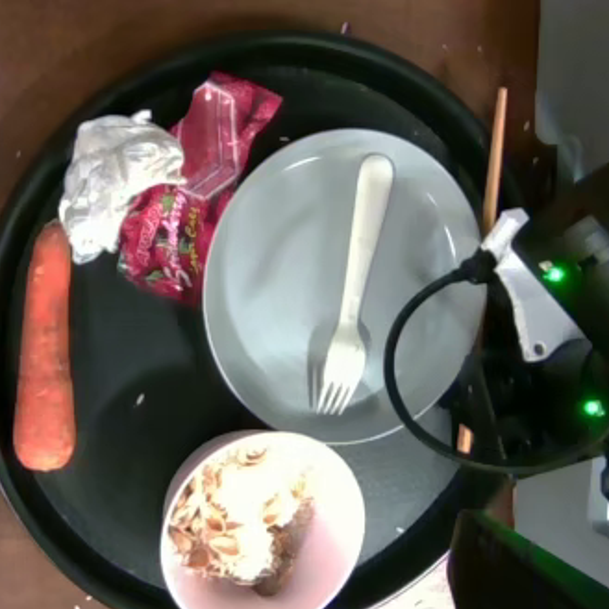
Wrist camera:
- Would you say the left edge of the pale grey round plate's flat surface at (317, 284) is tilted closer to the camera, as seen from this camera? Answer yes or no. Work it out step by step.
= Normal (right, down, forward): (0.39, 0.10, -0.91)
Result: yes
